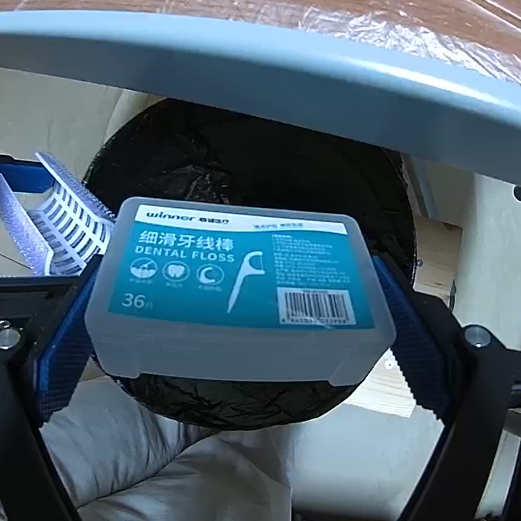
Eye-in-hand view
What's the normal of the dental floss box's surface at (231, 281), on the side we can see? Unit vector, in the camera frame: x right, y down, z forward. (0.14, -0.64, -0.76)
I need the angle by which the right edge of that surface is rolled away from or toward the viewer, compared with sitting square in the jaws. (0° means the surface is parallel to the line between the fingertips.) away by 6°
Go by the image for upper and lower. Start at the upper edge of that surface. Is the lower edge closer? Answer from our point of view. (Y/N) Y
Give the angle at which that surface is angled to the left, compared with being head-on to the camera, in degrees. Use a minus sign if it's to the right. -6
